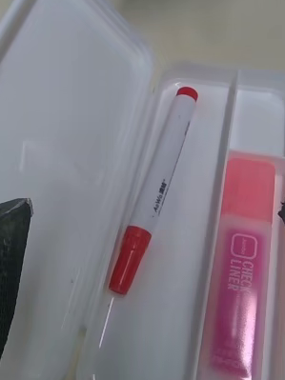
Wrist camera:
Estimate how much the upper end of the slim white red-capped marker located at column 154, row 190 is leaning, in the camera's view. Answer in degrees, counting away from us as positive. 28
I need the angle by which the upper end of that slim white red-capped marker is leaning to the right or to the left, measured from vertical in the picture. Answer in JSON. {"direction": "right", "degrees": 20}
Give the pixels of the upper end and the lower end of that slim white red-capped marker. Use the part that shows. column 190, row 87 and column 117, row 293
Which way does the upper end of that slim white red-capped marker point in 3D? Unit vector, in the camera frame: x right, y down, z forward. [0.32, -0.85, 0.43]
